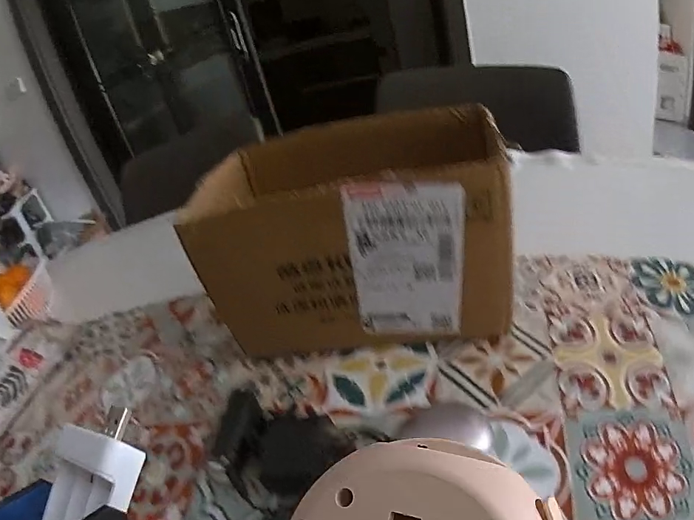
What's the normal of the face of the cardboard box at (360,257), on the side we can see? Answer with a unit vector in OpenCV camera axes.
x=-0.16, y=0.57, z=-0.80
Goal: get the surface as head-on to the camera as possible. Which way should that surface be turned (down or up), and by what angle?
turn it up by 35°
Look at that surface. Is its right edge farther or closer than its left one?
closer
